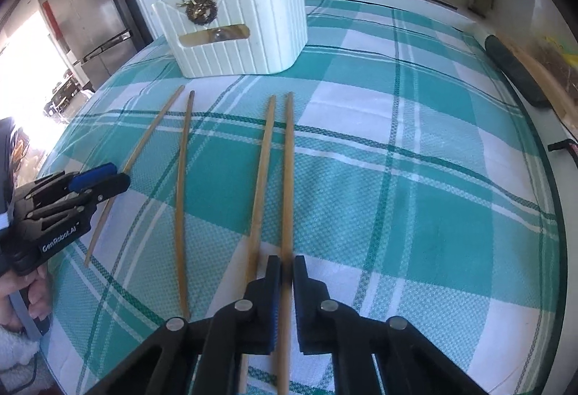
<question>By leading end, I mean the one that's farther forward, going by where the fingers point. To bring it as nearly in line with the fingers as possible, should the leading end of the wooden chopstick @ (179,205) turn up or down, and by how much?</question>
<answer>turn it 48° down</answer>
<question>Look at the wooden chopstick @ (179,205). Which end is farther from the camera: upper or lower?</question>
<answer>upper</answer>
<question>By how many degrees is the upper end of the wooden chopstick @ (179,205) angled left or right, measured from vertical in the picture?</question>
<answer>1° right</answer>
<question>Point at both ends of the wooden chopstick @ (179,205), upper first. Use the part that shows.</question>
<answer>(192,90) and (186,320)</answer>
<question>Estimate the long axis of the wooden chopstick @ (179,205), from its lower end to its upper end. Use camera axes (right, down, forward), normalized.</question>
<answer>x=-0.21, y=-0.86, z=0.47</answer>
